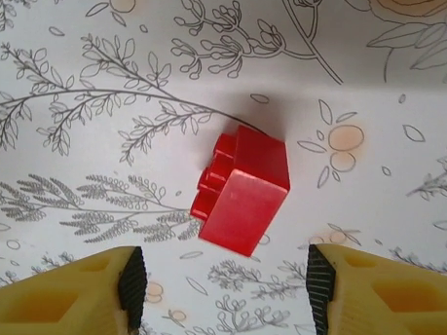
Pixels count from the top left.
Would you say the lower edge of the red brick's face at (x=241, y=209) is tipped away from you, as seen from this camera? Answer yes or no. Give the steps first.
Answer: Normal (right, down, forward): (-0.08, 0.53, -0.84)
Result: Yes
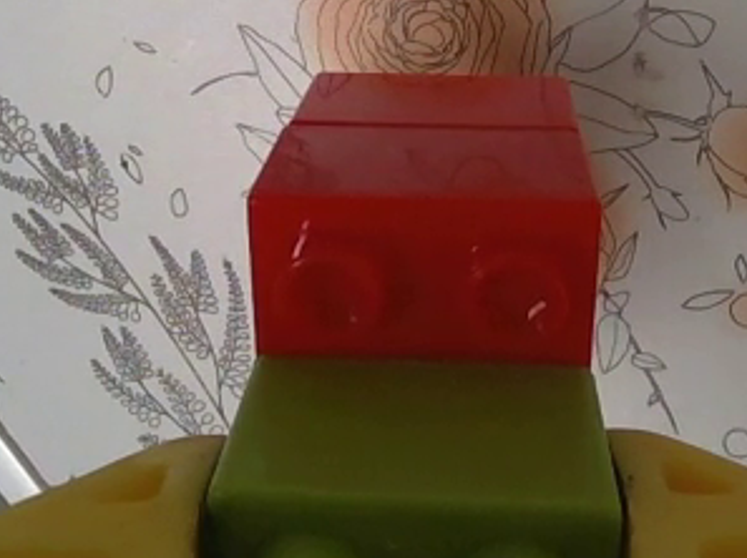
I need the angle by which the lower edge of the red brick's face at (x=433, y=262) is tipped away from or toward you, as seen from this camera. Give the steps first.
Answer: Normal (right, down, forward): (-0.06, 0.31, -0.95)
Result: 17 degrees away
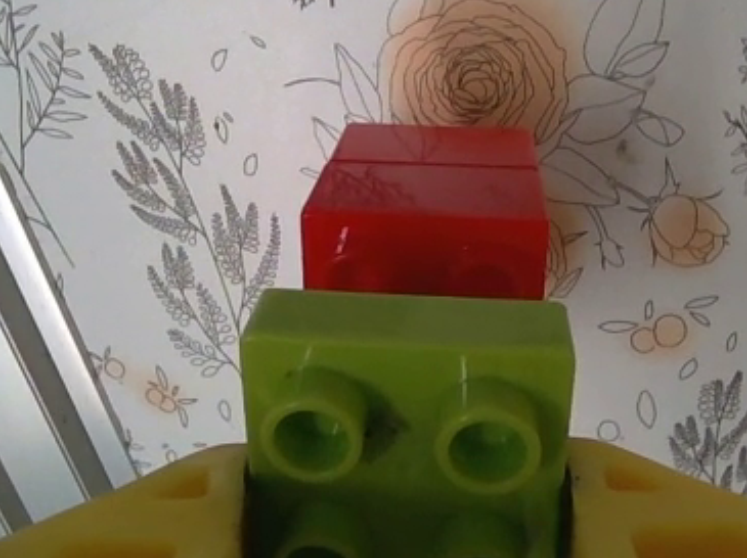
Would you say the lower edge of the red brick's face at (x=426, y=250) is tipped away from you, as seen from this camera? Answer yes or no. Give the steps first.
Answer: Normal (right, down, forward): (-0.14, 0.37, -0.92)
Result: Yes
